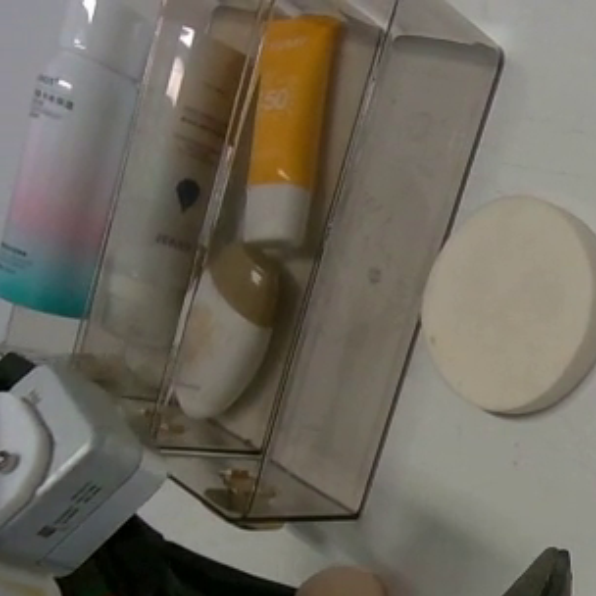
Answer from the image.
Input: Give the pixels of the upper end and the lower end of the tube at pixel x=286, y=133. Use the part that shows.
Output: x=303, y=6 and x=271, y=249
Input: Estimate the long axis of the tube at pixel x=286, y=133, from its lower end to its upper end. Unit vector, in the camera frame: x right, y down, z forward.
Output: x=0.15, y=-0.96, z=0.22
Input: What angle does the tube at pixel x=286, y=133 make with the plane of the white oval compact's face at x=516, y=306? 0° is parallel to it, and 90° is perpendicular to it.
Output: 4°
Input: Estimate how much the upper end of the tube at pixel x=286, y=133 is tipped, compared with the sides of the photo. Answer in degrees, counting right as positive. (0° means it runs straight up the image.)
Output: 8
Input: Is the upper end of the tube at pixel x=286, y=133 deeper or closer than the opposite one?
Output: deeper
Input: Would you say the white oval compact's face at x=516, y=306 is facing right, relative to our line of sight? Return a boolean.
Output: false
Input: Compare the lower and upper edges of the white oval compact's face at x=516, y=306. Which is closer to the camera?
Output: the lower edge
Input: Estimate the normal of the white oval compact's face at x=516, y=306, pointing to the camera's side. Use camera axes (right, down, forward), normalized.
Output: x=-0.79, y=-0.18, z=-0.59
